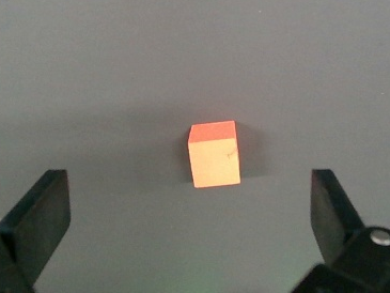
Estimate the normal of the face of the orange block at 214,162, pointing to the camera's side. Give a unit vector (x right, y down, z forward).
(-0.06, 0.38, -0.92)
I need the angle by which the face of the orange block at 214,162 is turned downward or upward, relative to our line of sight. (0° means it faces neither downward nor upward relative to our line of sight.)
24 degrees down.
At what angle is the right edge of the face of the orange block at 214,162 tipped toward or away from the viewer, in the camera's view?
1 degree toward.
